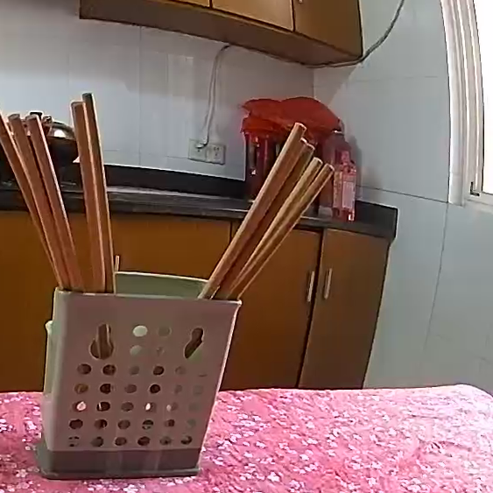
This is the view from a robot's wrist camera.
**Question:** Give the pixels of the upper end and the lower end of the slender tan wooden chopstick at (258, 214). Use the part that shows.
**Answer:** (307, 127) and (205, 300)

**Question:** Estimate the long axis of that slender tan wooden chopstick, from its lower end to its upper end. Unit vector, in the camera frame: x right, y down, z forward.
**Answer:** x=0.54, y=-0.81, z=-0.22

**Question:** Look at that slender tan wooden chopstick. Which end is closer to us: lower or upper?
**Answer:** The upper end

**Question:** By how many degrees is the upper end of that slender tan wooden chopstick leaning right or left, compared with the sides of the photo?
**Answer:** 30° right

